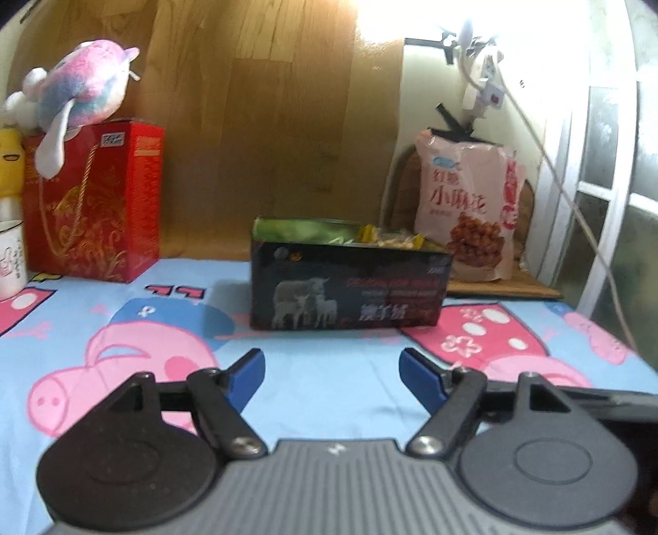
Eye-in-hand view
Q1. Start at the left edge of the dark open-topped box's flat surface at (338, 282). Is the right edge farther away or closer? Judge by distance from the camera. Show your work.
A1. Normal (right, down, forward): x=0.25, y=0.30, z=-0.92
Result: Farther away

